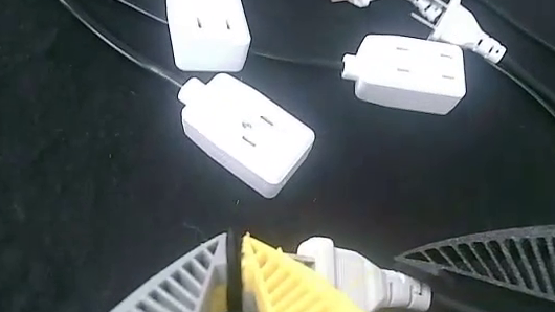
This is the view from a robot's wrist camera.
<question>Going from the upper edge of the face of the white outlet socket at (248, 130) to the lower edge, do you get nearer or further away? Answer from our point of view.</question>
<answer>nearer</answer>
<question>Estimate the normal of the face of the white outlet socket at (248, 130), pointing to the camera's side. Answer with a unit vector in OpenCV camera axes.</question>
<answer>x=0.10, y=-0.42, z=-0.90</answer>
